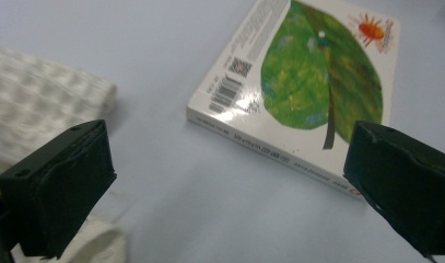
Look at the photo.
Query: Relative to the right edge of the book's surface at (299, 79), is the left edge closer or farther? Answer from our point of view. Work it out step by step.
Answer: Normal (right, down, forward): (0.11, -0.47, -0.88)
Result: Closer.
